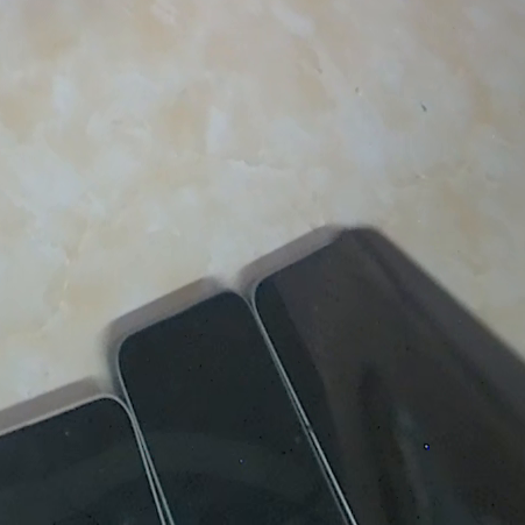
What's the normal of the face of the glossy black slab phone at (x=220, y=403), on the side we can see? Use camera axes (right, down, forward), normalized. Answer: (0.48, -0.18, -0.86)
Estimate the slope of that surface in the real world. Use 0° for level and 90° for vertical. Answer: 1 degree.
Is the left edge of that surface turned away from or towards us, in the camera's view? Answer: Towards us.
